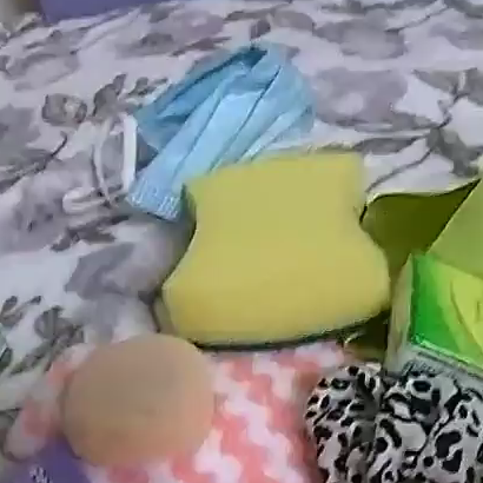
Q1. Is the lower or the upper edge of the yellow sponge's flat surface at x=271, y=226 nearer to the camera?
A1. Lower.

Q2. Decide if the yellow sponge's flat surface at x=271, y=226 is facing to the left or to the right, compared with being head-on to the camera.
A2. Left.

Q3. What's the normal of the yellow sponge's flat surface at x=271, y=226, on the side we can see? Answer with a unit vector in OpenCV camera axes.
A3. x=-0.21, y=-0.80, z=-0.56

